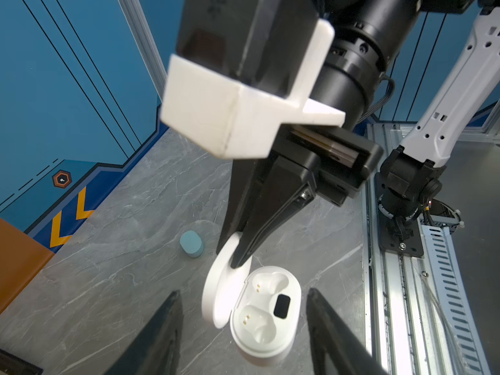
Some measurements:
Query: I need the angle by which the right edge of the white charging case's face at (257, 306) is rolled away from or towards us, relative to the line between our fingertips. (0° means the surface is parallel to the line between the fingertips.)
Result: towards us by 4°
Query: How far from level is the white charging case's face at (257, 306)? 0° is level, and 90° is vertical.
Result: 16°
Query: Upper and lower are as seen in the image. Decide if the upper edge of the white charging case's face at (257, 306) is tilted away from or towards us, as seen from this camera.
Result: away from us
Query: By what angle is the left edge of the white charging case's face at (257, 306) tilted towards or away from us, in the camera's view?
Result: away from us by 2°
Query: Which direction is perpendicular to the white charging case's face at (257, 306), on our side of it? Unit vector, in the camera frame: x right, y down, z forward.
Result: (-0.06, -0.84, -0.54)
